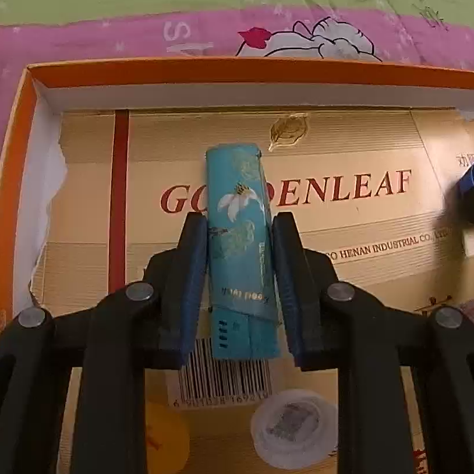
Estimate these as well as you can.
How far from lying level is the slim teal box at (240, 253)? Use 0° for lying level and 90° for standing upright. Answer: 6°.
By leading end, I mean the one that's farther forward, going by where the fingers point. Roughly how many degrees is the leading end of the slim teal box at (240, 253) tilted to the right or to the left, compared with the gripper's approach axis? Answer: 3° to the left.
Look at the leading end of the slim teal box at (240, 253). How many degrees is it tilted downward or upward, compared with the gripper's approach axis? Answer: 37° upward.
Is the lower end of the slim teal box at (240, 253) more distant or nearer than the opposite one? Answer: Nearer.
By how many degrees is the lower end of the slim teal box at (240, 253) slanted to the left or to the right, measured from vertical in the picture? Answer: 3° to the right.
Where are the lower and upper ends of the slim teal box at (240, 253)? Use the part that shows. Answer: (246, 361) and (234, 143)
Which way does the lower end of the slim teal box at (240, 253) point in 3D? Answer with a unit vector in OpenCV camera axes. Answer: x=0.05, y=0.93, z=-0.36
